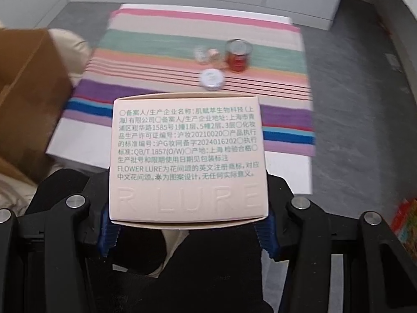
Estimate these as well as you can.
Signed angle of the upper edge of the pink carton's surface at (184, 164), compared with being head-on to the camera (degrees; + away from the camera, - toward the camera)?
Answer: 7
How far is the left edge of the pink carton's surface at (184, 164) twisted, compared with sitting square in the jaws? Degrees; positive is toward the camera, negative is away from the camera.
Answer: -1
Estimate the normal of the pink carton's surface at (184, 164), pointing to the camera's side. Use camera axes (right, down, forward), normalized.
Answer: x=0.07, y=-0.15, z=-0.99
